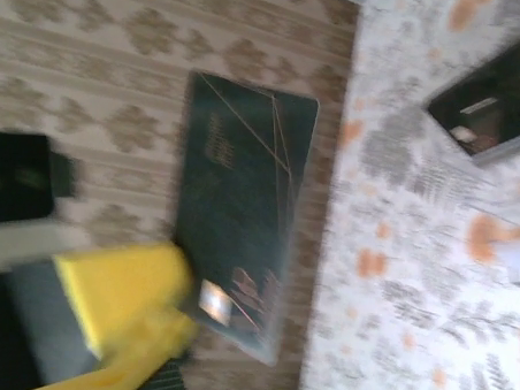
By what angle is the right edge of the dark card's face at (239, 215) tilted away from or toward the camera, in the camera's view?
44° toward

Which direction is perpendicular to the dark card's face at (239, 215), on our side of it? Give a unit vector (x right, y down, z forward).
(-0.66, 0.06, -0.75)

